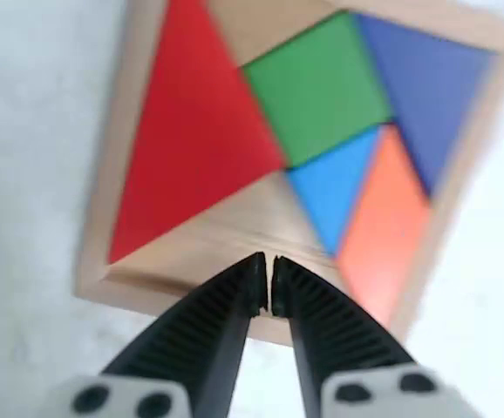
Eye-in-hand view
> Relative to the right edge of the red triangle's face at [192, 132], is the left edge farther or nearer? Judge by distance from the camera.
Farther.
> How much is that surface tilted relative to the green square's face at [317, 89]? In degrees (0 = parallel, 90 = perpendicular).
4 degrees.
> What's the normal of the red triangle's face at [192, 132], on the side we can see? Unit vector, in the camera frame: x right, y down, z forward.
[-0.17, 0.19, -0.97]
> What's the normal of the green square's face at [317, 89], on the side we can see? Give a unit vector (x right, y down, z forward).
[-0.11, 0.17, -0.98]
